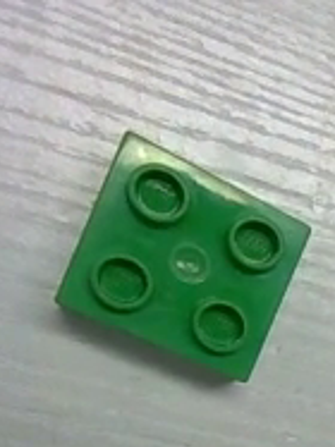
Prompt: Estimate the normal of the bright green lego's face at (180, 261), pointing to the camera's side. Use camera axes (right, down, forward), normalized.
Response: [0.05, -0.08, -1.00]

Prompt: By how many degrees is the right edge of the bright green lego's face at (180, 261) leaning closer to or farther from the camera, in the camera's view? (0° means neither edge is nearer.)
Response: farther by 3°

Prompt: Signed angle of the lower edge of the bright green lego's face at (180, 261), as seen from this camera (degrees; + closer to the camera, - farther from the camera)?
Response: 3

